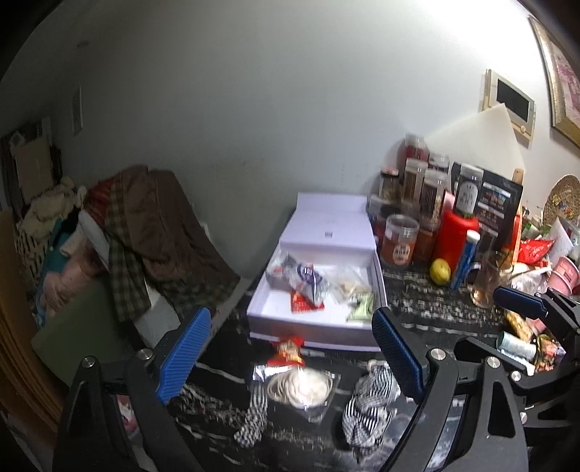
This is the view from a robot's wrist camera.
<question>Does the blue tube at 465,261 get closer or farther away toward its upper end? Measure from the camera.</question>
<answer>closer</answer>
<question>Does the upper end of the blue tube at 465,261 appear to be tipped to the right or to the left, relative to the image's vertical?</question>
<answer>right</answer>
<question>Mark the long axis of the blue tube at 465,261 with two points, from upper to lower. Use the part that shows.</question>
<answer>475,231 and 452,290</answer>
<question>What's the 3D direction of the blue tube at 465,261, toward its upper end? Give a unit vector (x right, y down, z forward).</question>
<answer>[-0.03, -0.88, -0.47]</answer>
